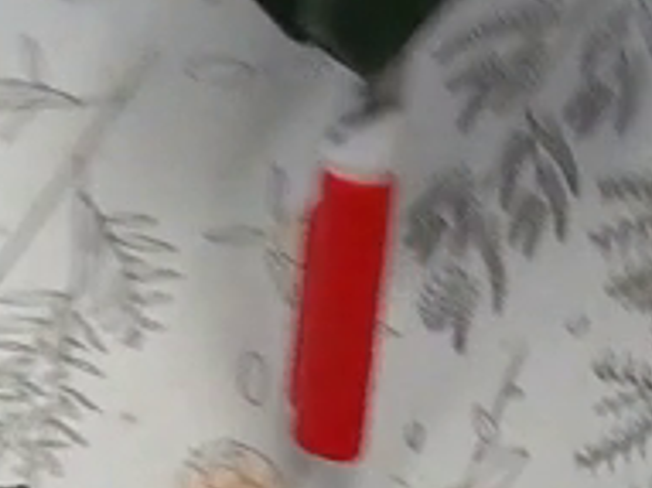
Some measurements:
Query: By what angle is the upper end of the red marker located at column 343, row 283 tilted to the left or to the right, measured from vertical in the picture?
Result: to the right by 7 deg
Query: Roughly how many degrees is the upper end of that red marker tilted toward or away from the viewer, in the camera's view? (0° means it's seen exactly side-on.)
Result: toward the viewer by 20 deg
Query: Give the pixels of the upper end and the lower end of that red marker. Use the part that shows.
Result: column 365, row 103 and column 321, row 460
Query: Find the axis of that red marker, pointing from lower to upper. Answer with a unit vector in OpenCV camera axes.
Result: x=0.11, y=-0.94, z=-0.31
